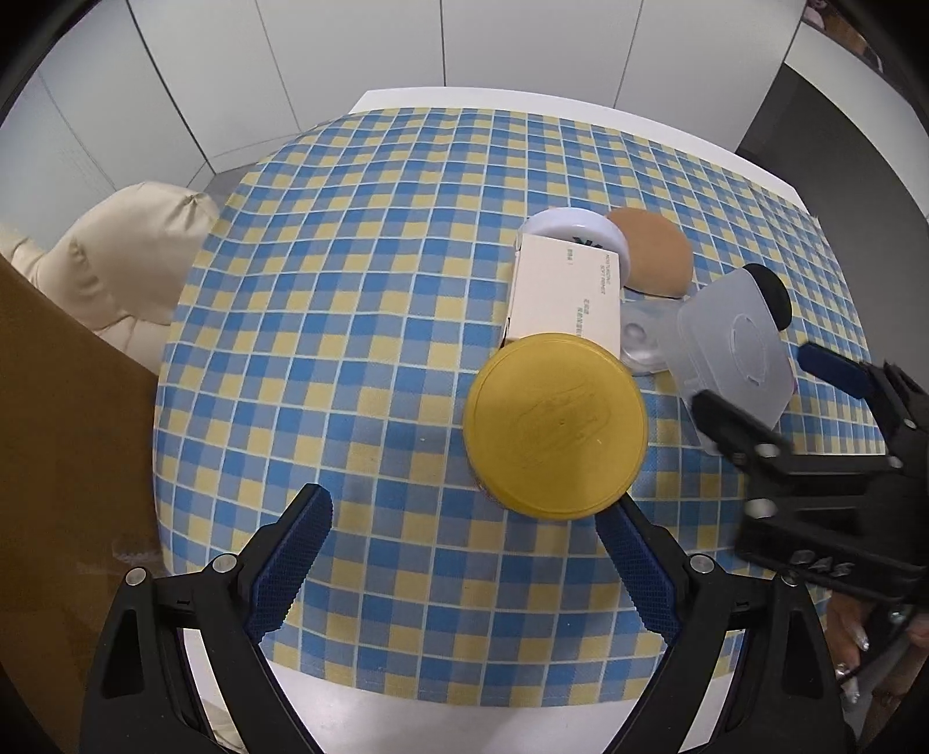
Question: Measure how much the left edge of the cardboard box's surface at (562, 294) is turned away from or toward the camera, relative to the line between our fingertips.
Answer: 4 degrees away

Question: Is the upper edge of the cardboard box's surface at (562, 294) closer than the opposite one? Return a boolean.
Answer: false

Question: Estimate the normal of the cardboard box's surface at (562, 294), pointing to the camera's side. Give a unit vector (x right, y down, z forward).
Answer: (-0.04, -0.33, -0.94)

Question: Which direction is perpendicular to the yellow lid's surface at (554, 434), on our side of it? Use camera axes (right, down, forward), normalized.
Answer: (0.00, -0.29, -0.96)

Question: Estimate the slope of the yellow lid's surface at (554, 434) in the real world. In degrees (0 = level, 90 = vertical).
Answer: 3 degrees

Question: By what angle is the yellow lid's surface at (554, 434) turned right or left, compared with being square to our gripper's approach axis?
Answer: 2 degrees left

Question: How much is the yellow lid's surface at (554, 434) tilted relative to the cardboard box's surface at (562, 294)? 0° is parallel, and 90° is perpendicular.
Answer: 3 degrees

